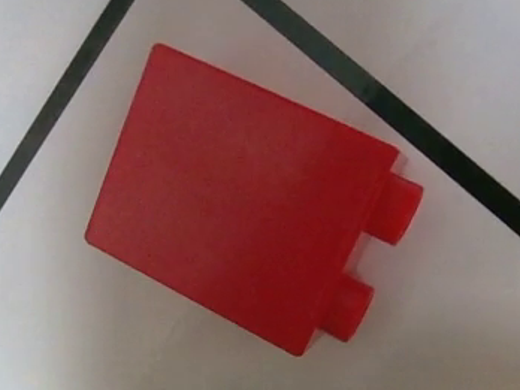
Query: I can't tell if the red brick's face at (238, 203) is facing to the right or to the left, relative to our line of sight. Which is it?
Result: left
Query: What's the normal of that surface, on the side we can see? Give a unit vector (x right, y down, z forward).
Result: (-0.31, 0.01, -0.95)
